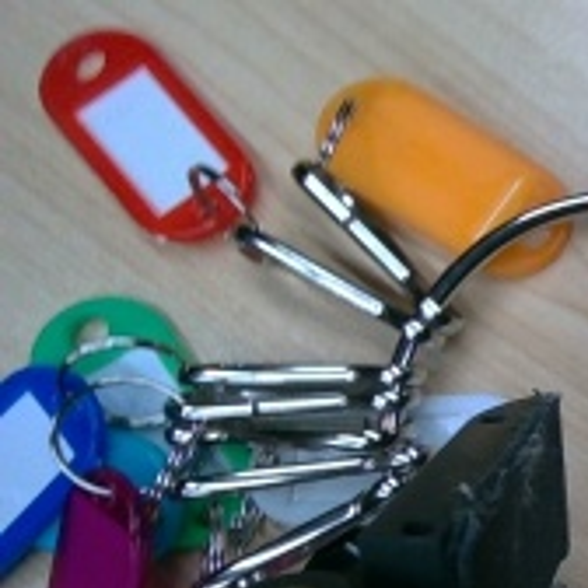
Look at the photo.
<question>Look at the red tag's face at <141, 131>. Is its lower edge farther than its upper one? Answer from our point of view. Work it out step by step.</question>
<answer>Normal (right, down, forward): (-0.47, -0.32, -0.82)
Result: no</answer>
